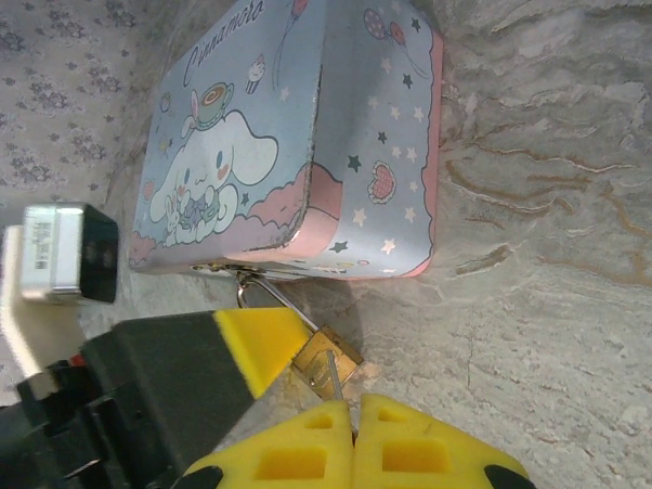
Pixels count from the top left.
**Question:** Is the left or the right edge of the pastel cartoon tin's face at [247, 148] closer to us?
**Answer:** the right edge

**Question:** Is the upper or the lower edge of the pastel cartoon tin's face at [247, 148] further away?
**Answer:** the upper edge

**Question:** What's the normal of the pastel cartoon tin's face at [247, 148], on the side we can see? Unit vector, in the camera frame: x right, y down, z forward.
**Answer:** x=-0.75, y=-0.19, z=-0.63

